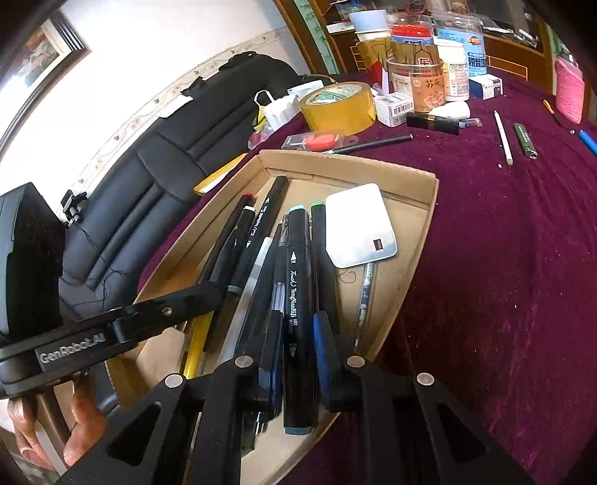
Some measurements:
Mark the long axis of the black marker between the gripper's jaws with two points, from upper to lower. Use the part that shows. [299, 206] and [298, 434]
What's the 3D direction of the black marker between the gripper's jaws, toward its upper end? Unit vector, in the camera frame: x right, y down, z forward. [0.00, -0.81, 0.58]
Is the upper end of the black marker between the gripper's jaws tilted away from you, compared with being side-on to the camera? Yes
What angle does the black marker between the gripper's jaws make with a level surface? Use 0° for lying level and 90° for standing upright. 1 degree
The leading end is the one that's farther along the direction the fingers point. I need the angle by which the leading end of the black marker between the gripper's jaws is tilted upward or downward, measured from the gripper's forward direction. 43 degrees upward
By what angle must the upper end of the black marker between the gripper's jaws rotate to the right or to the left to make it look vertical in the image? 0 degrees
